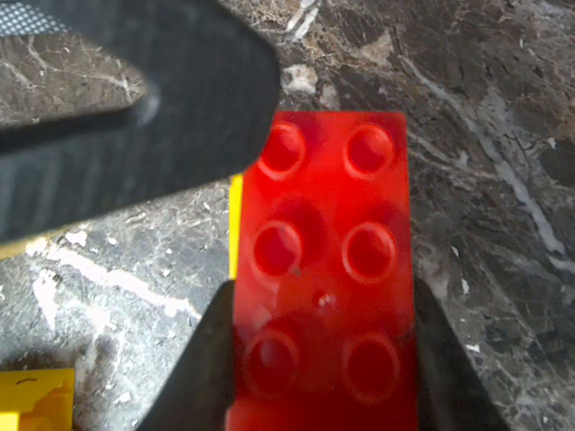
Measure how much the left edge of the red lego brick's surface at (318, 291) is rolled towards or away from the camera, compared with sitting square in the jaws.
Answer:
Away from the camera by 3°
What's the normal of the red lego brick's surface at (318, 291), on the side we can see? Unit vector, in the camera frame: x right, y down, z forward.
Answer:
x=-0.12, y=-0.03, z=-0.99
